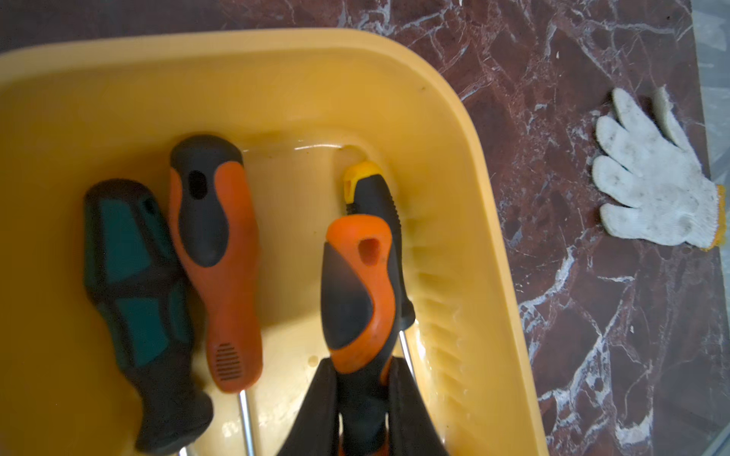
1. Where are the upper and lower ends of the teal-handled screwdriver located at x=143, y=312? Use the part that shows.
x=107, y=179 and x=181, y=449
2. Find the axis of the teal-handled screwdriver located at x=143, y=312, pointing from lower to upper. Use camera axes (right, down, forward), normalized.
x=-0.16, y=-0.98, z=-0.14
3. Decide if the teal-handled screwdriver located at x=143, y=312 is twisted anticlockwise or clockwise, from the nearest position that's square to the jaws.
Anticlockwise.
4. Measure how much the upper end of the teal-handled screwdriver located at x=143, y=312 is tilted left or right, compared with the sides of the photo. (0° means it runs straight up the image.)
Left by 15°.
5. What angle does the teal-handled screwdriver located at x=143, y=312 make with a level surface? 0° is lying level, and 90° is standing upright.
5°.
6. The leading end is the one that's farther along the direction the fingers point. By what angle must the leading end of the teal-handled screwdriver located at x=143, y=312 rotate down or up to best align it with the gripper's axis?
Turn it down by 71°.
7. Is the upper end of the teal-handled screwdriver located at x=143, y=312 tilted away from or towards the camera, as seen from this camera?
Towards.
